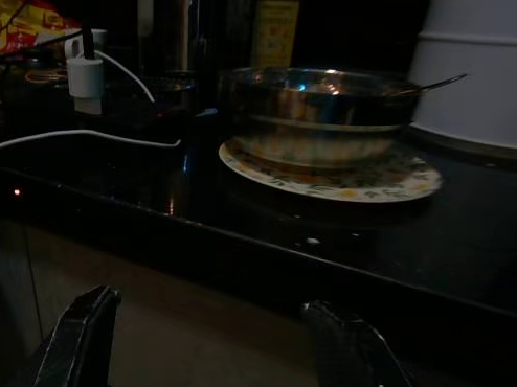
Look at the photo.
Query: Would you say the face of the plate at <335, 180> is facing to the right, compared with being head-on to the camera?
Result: yep
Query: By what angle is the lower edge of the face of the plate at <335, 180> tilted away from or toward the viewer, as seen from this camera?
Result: toward by 70°
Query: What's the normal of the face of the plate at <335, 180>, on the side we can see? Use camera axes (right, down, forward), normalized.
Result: (0.11, -0.92, -0.39)
